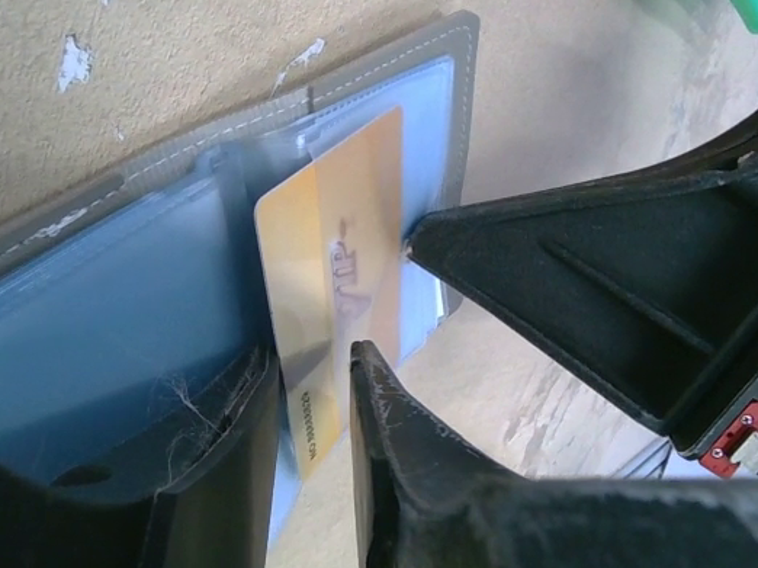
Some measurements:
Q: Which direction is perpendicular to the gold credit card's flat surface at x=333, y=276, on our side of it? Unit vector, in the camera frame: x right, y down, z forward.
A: [0.85, 0.29, -0.45]
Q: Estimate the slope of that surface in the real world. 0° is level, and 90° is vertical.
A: 9°.
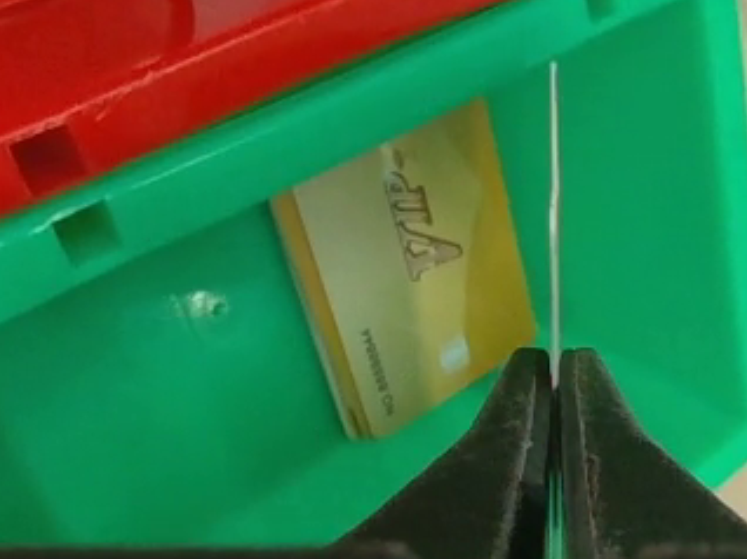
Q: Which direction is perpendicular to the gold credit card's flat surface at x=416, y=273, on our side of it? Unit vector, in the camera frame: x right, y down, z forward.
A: [0.53, 0.26, -0.81]
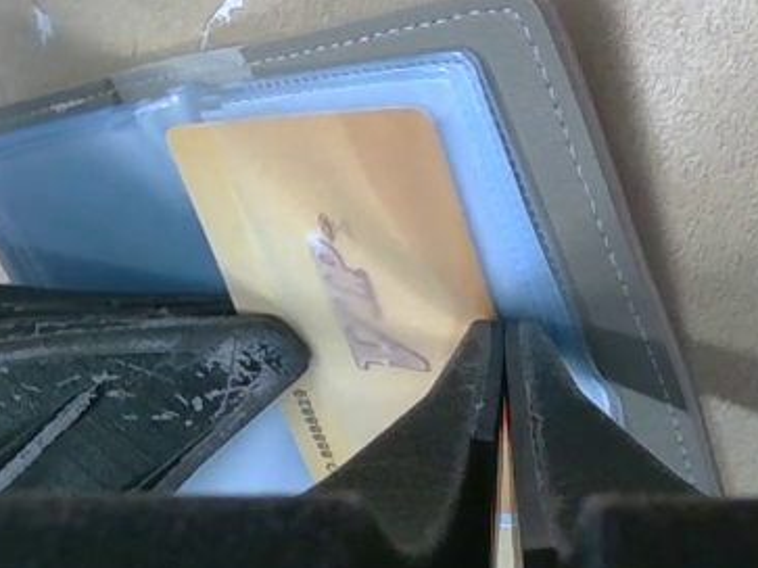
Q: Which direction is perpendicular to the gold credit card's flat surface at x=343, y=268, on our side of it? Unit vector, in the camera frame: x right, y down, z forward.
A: [-0.50, 0.53, -0.69]
